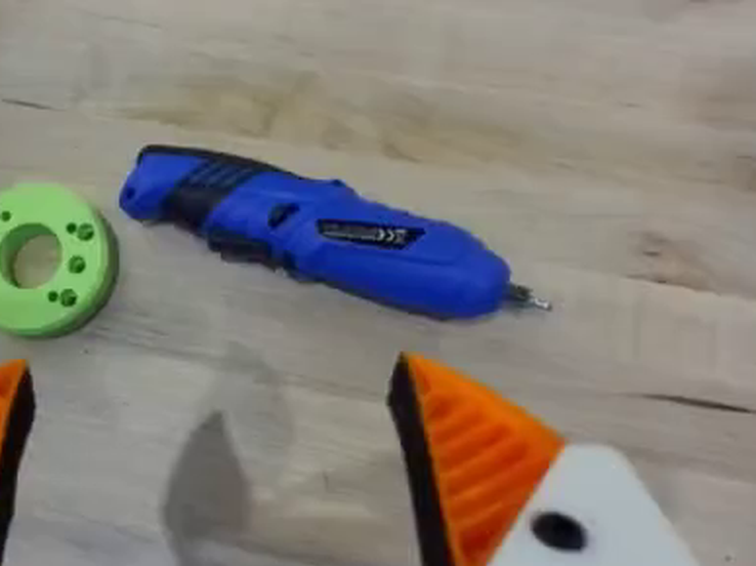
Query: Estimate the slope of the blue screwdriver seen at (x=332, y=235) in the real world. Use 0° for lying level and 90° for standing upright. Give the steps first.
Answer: Ends: right (x=550, y=311); left (x=130, y=165)
Axis, left to right (right, down, forward): (0.94, 0.35, -0.03)
Up: (0.10, -0.26, -0.96)
Result: 2 deg
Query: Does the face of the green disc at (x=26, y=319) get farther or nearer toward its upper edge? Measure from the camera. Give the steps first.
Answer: Normal (right, down, forward): (0.10, -0.26, -0.96)
Result: Farther
